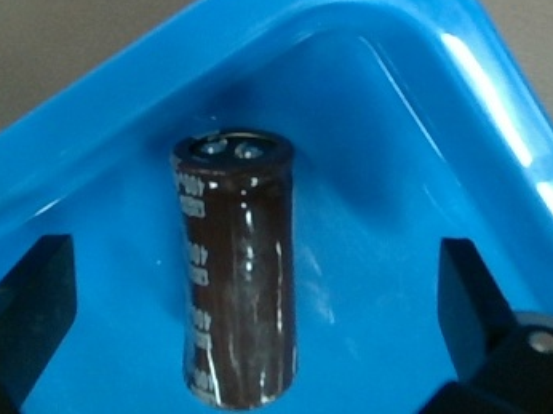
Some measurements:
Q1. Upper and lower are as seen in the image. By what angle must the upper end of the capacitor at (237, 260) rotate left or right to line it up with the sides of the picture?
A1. Turn it 3° right.

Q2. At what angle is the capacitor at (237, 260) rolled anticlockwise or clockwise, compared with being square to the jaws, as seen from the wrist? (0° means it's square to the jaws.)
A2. 0°.

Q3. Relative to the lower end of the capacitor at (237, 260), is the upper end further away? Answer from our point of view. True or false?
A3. False.

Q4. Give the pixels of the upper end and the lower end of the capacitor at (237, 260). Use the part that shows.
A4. (231, 129) and (244, 410)

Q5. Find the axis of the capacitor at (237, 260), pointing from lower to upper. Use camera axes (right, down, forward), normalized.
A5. [-0.04, -0.90, -0.44]

